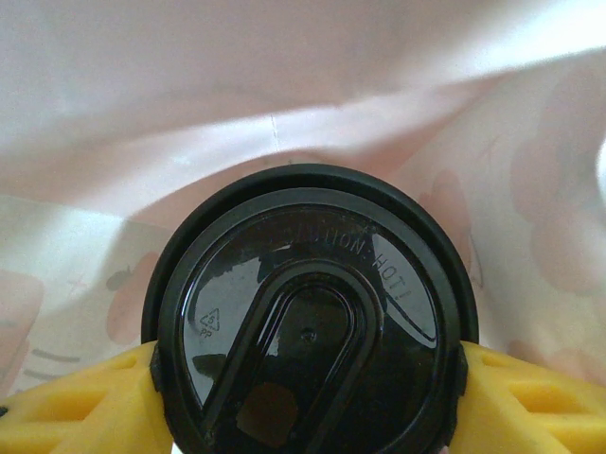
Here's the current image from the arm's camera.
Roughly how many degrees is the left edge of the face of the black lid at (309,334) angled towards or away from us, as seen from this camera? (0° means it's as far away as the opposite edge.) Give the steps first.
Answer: Normal (right, down, forward): x=0.01, y=-0.18, z=-0.98
Result: 2° towards
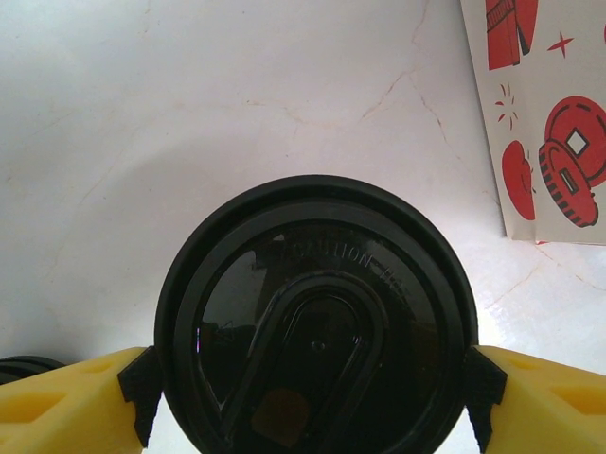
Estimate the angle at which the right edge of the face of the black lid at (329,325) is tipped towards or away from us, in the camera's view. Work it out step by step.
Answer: Normal (right, down, forward): x=-0.07, y=-0.04, z=-1.00
Result: 0°
